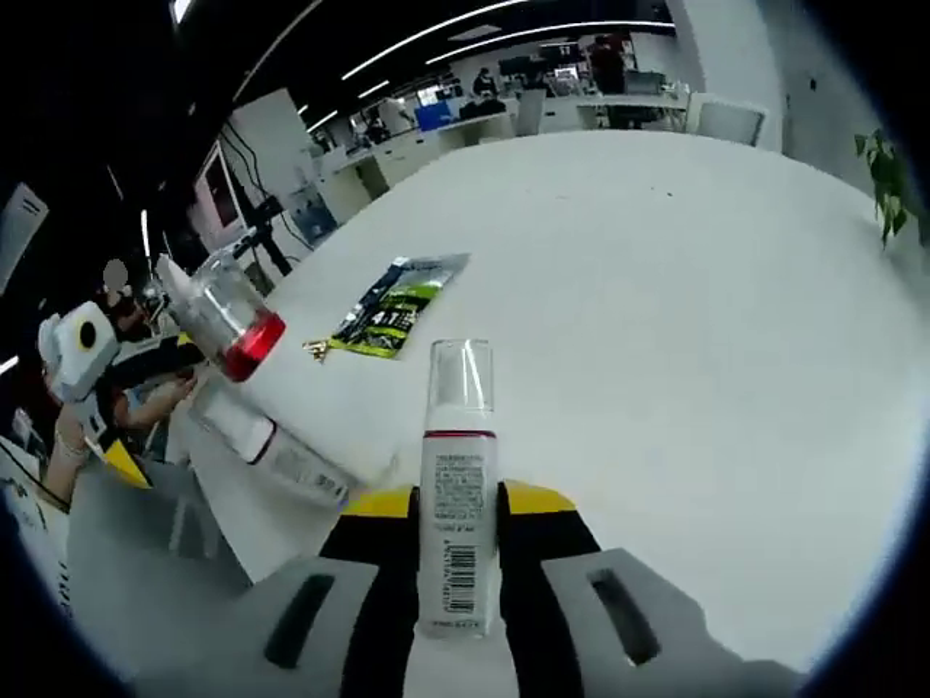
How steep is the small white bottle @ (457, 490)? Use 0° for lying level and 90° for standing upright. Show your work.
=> Ends: lower (451, 637); upper (462, 339)
Axis, upper to lower (right, down, forward): [-0.03, 0.88, -0.47]
Up: [-0.32, -0.65, -0.69]
Result: 14 deg
